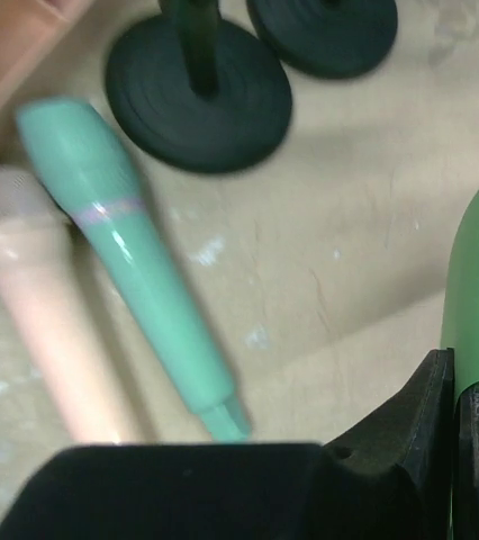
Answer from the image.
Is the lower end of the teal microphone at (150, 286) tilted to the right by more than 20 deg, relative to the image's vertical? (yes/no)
Yes.
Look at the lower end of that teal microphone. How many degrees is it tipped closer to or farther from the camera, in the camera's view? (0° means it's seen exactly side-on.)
Farther by 1 deg.
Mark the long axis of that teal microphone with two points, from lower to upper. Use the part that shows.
(239, 442) and (44, 100)
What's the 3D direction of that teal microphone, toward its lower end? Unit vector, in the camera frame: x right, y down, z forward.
x=0.42, y=0.91, z=0.05
